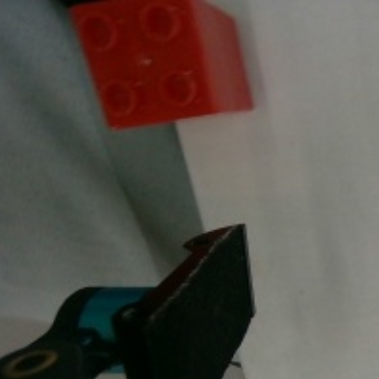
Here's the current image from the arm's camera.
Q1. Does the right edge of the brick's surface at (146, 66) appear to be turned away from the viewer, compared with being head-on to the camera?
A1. nope

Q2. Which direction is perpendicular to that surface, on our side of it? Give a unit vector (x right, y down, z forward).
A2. (-0.36, 0.16, -0.92)

